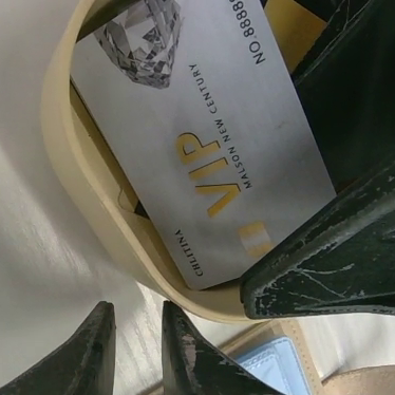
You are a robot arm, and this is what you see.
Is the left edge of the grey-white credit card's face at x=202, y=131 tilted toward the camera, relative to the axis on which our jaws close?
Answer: no
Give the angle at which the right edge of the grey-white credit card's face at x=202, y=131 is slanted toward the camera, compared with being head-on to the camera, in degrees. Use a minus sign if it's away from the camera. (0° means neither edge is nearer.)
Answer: 3
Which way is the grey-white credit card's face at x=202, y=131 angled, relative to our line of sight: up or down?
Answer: down
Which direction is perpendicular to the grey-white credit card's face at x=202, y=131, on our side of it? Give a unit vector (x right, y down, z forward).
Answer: [-0.07, 0.29, -0.95]
